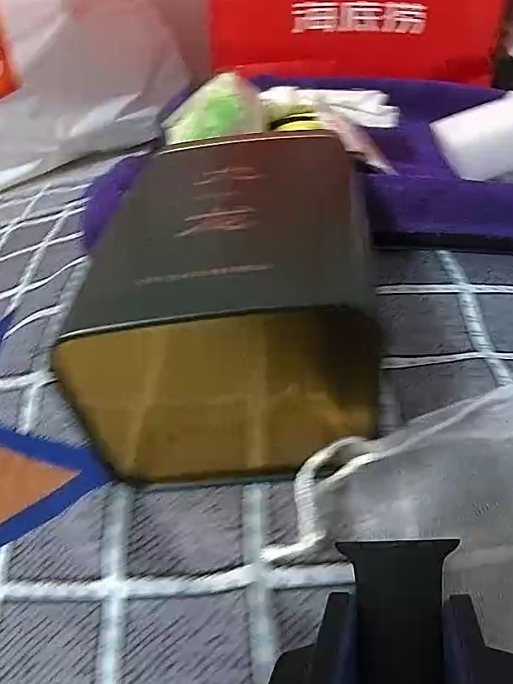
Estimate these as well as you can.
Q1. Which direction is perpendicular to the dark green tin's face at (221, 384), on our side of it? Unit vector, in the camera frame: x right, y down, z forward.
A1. [-0.04, 0.68, -0.74]

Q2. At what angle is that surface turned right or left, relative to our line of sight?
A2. Left by 6°

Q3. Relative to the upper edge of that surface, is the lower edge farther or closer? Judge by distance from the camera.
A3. Farther

